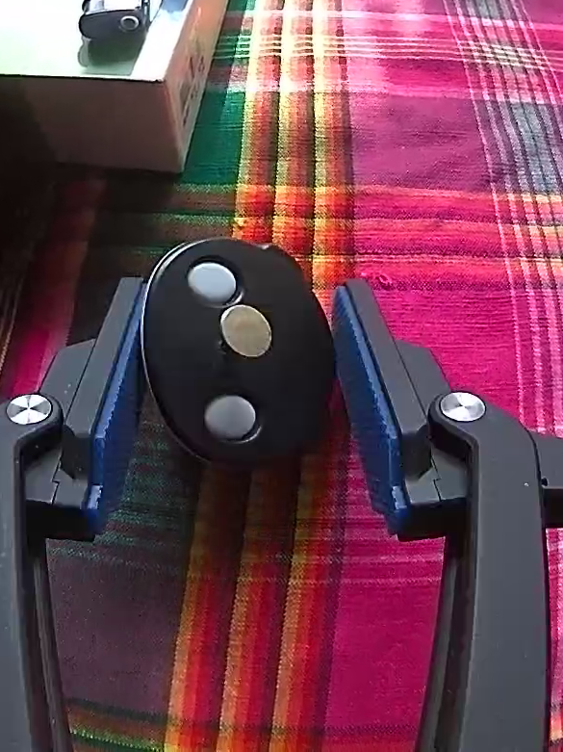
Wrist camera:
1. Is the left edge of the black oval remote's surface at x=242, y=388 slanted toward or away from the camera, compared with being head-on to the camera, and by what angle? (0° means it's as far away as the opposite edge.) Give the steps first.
Normal (right, down, forward): (0.25, -0.05, -0.97)
Result: 11 degrees toward the camera
